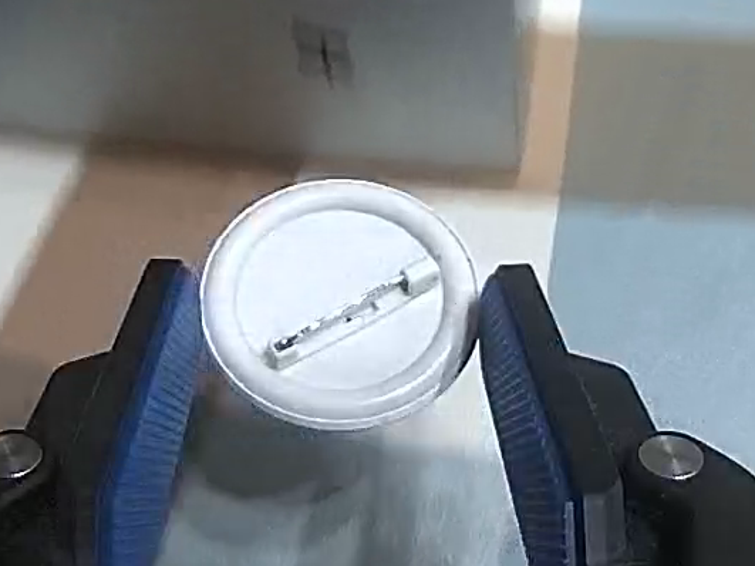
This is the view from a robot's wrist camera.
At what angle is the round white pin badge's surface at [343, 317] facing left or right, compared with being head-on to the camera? 3 deg right
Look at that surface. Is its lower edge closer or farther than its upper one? Closer
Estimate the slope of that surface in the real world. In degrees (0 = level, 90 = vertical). 12 deg
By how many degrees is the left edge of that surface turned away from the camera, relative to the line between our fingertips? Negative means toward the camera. -2
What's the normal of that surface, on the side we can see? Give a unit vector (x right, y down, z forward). (0.07, -0.50, -0.87)
